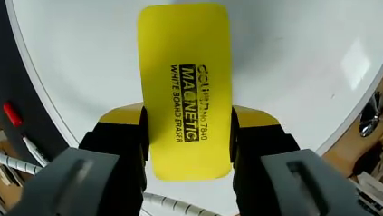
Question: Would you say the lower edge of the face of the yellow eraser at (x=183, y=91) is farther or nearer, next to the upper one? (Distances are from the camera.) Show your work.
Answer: Normal (right, down, forward): x=0.05, y=0.26, z=-0.96
Result: farther

